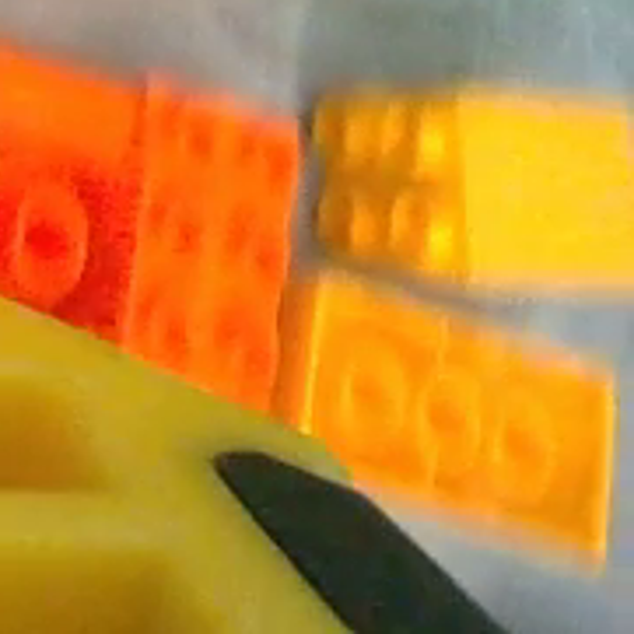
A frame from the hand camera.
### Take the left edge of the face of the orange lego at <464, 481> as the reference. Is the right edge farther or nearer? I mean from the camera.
farther

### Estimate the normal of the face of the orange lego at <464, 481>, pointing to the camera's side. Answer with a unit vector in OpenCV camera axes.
x=0.66, y=0.15, z=-0.74

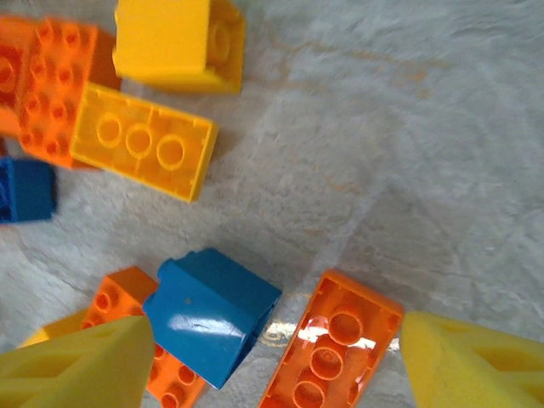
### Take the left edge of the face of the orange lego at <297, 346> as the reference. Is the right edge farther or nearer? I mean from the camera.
nearer

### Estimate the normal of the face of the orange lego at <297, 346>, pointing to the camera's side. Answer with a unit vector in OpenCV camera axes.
x=-0.35, y=0.05, z=-0.93

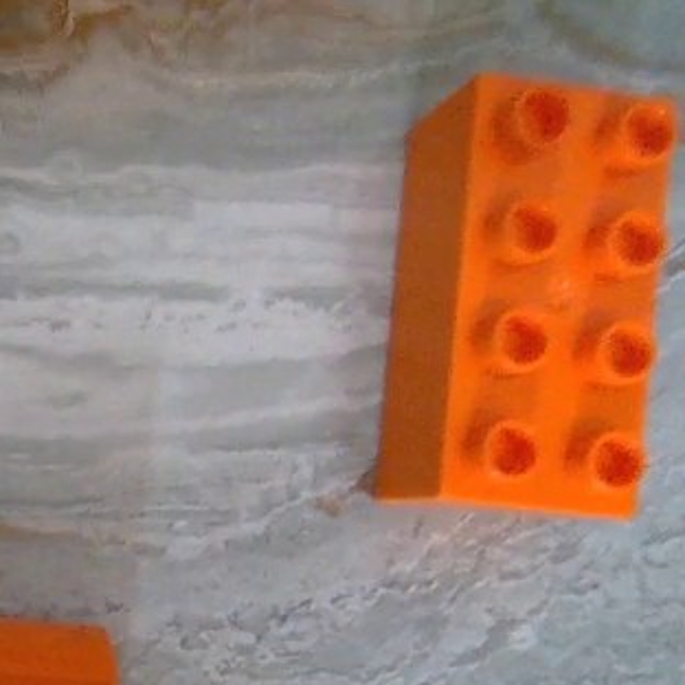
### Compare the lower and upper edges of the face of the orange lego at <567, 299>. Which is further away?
upper

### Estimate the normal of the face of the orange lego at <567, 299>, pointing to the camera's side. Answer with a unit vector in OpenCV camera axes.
x=0.45, y=-0.18, z=-0.88

